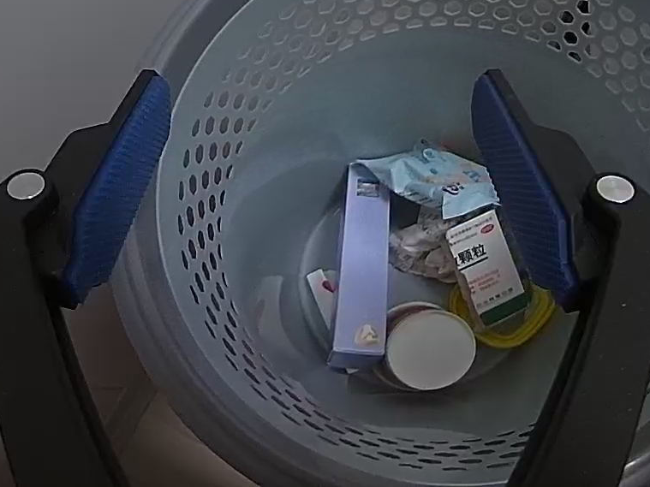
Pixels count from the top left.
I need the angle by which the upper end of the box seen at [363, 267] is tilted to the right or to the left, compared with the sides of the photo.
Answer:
right by 3 degrees
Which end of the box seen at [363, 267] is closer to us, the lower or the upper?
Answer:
lower
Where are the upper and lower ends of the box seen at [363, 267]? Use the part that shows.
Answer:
[369, 164] and [356, 369]
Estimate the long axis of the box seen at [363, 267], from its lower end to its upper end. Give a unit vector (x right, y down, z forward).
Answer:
[0.09, -0.88, 0.46]
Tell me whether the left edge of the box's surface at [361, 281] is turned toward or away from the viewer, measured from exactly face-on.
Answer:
toward
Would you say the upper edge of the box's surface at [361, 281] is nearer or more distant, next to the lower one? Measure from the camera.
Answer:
more distant
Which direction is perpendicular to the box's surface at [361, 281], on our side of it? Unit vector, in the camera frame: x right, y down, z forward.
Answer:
[0.10, -0.45, -0.89]
